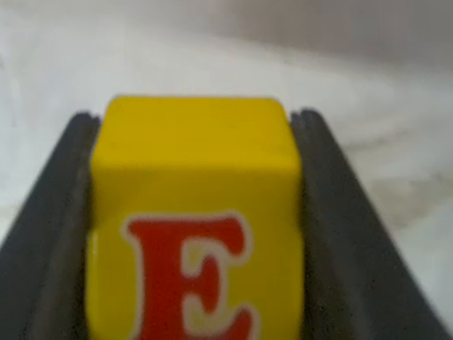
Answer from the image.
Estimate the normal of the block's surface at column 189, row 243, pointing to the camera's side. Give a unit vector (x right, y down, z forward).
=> (0.04, 0.46, -0.89)
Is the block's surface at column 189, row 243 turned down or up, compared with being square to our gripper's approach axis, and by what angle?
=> up by 29°
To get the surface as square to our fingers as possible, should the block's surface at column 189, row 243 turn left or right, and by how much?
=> 0°
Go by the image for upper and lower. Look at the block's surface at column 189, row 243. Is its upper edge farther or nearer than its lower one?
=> nearer
